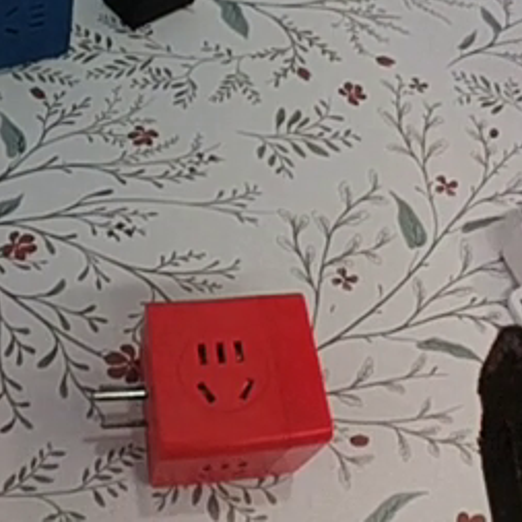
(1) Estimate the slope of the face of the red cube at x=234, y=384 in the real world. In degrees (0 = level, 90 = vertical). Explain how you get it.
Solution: Normal (right, down, forward): (0.18, -0.47, -0.86)
Up: (0.18, -0.48, -0.86)
Result: 0°.
